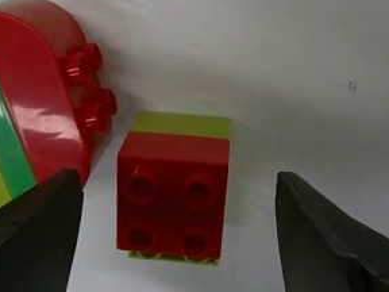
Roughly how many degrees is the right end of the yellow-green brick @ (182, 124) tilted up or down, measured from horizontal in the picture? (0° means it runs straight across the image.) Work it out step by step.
Ends: right (232, 128); left (132, 120)
Result: 5° down
